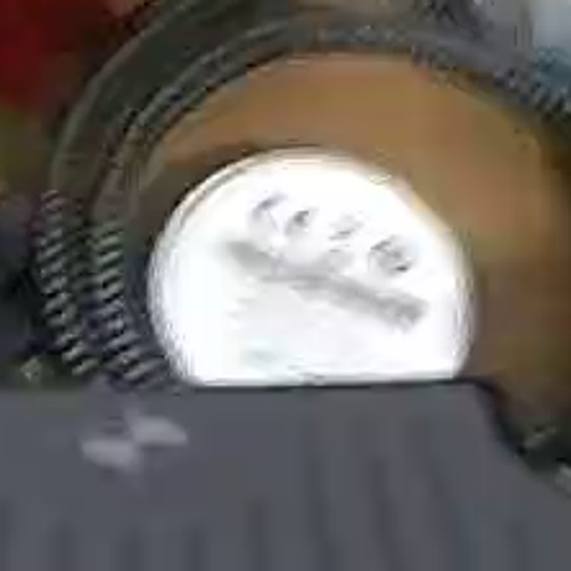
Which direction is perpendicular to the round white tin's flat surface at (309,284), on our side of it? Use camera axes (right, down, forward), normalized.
(0.26, -0.40, -0.88)

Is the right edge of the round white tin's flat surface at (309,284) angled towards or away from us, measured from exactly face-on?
away

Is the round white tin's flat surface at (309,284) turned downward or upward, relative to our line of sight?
up

